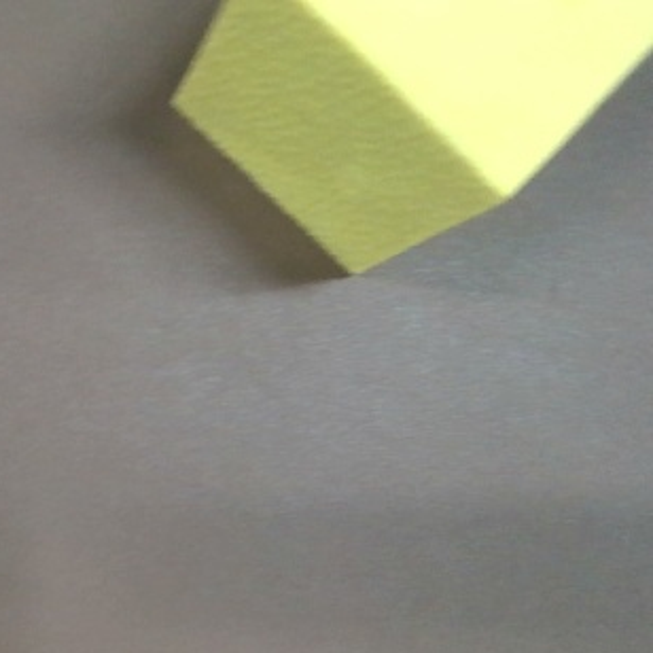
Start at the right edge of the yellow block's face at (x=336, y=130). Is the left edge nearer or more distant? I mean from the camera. more distant
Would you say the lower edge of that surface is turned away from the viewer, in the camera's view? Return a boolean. true
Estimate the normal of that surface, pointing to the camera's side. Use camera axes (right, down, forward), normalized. (-0.60, 0.71, -0.36)
